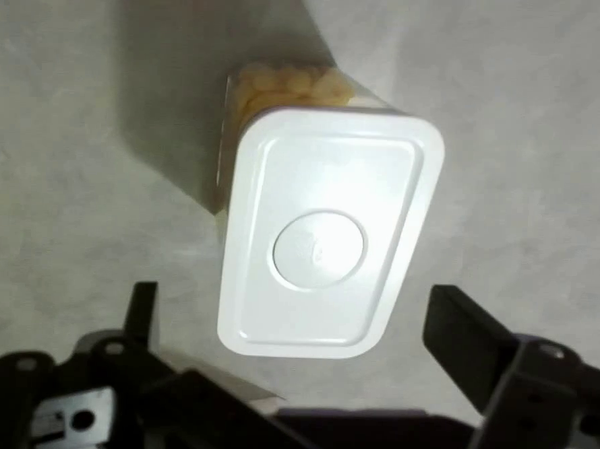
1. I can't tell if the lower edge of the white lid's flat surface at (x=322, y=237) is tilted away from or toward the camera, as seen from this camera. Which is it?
away from the camera
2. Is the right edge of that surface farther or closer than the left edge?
farther
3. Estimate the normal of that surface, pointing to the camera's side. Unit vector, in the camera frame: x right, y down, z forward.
[0.19, 0.49, -0.85]
